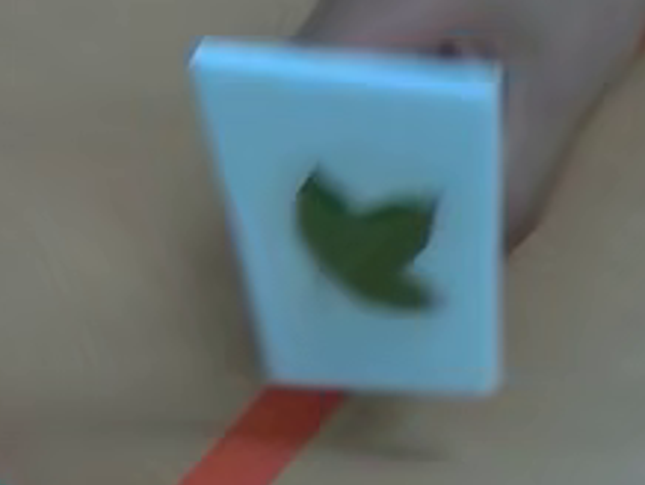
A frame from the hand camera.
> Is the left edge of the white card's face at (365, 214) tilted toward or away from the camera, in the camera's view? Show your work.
Normal (right, down, forward): [-0.21, 0.59, -0.78]
Result: away
